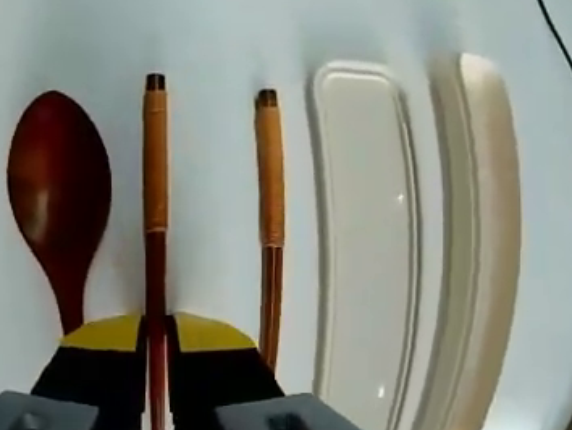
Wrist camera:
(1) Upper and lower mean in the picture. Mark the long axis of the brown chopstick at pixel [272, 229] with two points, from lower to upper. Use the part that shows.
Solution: [265, 369] and [264, 89]
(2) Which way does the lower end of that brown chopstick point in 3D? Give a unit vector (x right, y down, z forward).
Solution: x=0.03, y=1.00, z=0.02
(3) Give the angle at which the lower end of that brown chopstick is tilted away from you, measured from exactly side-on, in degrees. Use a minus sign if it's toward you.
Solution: 4
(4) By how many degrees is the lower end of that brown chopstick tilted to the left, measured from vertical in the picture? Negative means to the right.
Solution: 0
